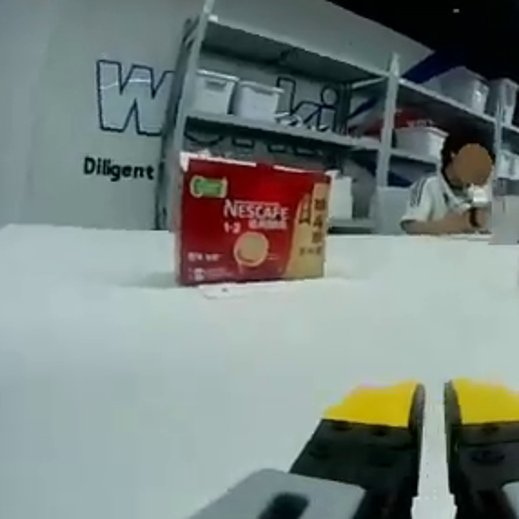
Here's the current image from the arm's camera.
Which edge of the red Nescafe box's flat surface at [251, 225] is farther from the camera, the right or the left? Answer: right
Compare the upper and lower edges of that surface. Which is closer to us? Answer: upper
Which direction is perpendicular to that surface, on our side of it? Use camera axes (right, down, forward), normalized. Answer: x=0.40, y=0.20, z=-0.90
